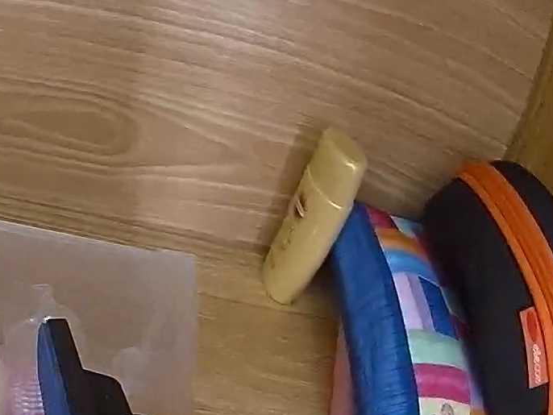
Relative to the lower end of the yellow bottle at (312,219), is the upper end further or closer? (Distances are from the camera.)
closer
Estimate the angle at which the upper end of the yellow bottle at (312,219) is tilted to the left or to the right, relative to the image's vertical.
26° right
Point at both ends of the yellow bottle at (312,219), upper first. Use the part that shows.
(350,136) and (269,299)
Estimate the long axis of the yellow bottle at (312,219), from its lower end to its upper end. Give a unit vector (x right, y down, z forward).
x=0.38, y=-0.78, z=-0.50
